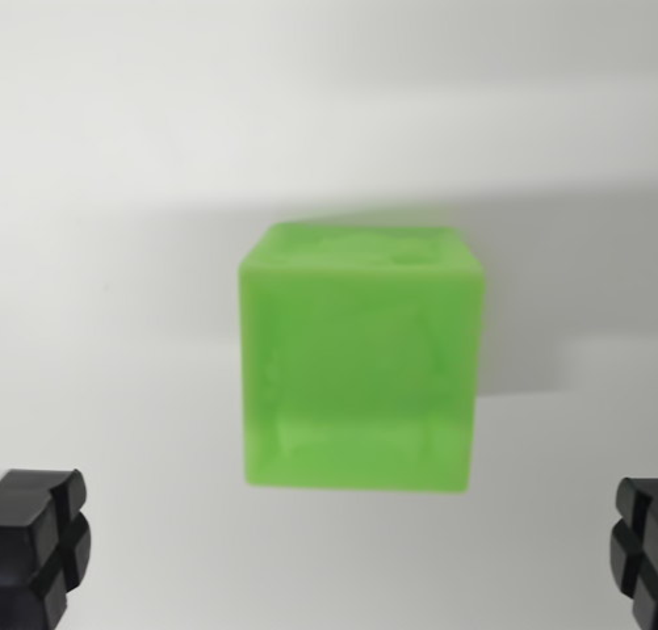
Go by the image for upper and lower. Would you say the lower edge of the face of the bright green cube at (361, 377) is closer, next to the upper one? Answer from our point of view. No.
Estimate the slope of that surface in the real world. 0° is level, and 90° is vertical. 3 deg.
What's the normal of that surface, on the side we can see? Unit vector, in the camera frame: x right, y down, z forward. [-0.04, 0.32, -0.95]
